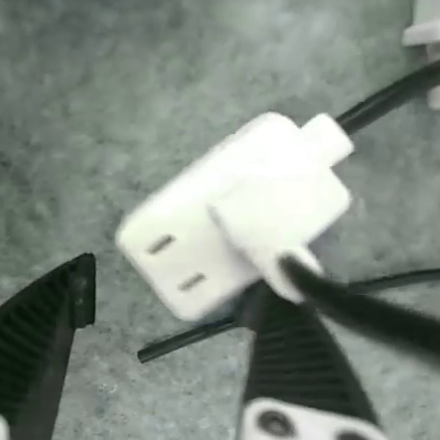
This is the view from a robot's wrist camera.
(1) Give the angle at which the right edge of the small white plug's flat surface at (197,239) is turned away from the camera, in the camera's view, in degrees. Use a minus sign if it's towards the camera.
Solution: 2
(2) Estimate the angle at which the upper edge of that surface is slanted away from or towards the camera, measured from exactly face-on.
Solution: 26 deg towards
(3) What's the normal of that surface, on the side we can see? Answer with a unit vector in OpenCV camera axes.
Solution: [0.08, 0.41, -0.91]
